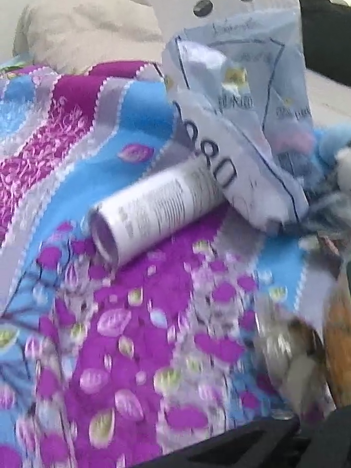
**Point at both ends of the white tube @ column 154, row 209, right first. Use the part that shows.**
column 216, row 176 and column 95, row 246

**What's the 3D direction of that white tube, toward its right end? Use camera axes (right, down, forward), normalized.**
[0.75, -0.44, 0.50]

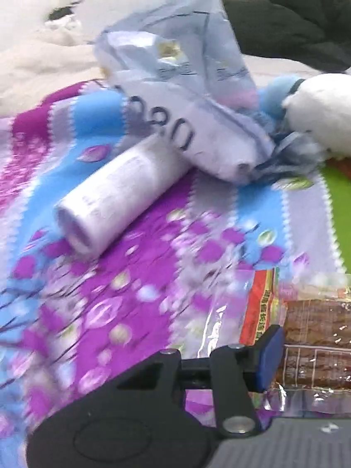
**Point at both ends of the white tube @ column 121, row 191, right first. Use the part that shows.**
column 179, row 146 and column 68, row 242

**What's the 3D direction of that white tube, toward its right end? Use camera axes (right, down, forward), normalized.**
[0.58, -0.62, 0.53]

